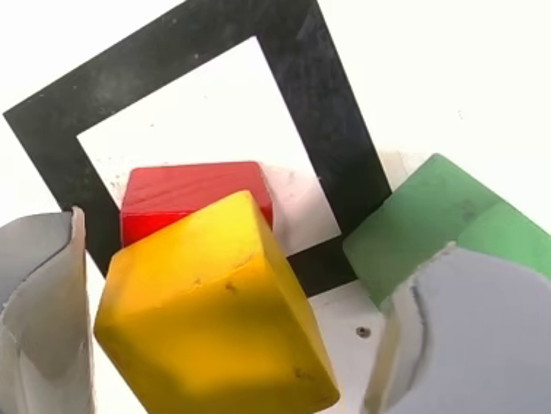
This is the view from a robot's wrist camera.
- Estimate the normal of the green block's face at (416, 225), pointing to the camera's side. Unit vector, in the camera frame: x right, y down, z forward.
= (-0.72, -0.60, -0.35)
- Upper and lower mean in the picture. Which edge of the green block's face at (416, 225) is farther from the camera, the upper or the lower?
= Upper
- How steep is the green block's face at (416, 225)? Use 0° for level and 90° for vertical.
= 89 degrees
